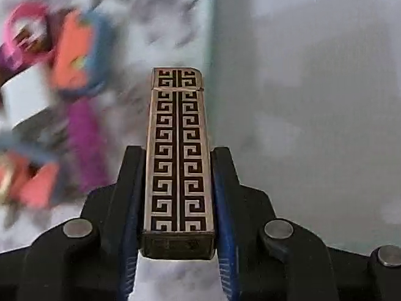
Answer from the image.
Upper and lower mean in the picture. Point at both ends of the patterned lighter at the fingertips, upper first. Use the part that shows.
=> (174, 68) and (177, 259)
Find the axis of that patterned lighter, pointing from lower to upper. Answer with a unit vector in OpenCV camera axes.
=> x=-0.07, y=-0.68, z=0.73
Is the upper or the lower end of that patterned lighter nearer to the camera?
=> The lower end
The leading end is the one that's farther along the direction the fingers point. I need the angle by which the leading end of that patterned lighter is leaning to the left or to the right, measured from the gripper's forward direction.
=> 0 degrees
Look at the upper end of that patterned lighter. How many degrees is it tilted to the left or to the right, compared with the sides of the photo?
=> 1 degree to the left
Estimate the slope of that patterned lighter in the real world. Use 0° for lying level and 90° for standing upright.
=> 31 degrees
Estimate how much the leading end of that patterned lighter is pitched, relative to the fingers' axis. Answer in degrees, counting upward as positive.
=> 14
